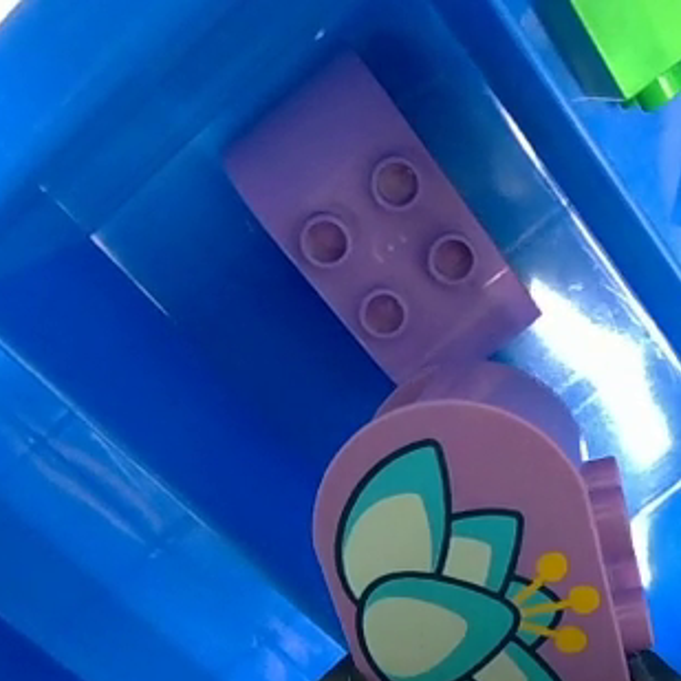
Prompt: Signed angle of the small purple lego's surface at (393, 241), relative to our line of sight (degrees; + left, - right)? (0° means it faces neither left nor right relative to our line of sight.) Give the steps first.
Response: Normal (right, down, forward): [-0.11, 0.19, -0.98]
Result: 3

